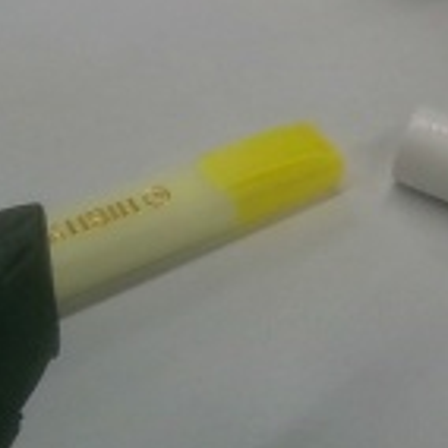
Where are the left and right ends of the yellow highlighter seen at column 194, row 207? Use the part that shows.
column 43, row 271 and column 337, row 147
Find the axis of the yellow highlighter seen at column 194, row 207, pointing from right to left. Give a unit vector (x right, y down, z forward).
x=-0.87, y=0.38, z=-0.32
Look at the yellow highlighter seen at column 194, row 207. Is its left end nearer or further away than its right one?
nearer
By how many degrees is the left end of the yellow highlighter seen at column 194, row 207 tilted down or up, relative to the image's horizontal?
23 deg down
